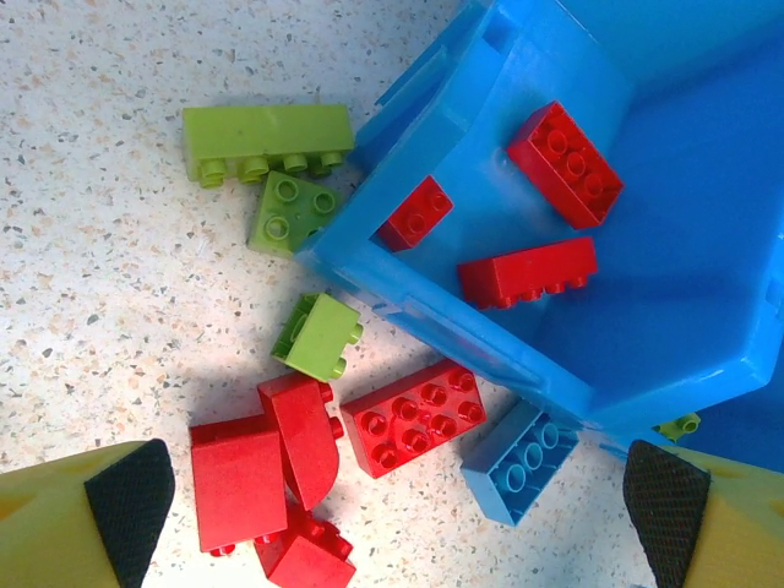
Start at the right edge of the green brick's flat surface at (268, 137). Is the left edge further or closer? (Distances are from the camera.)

closer

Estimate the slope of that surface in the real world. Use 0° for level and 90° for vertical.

1°

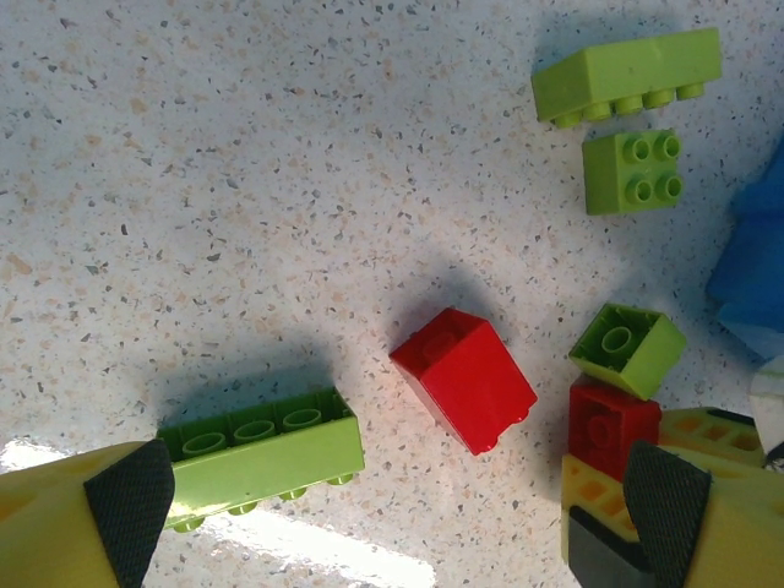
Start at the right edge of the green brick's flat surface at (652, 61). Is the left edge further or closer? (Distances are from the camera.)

closer

